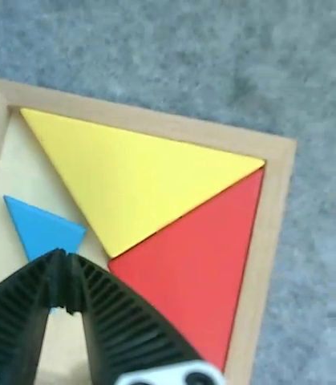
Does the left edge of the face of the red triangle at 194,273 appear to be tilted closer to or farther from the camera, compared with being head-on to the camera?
Closer to the camera.
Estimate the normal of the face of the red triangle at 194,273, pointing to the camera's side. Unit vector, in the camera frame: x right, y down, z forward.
x=0.21, y=-0.09, z=-0.97
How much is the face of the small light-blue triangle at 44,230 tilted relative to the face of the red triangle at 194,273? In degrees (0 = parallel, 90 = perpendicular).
9°.
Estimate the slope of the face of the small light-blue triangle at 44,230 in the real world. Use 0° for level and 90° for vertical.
7°.
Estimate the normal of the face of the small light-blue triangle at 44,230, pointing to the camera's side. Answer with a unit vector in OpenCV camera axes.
x=0.07, y=-0.04, z=-1.00
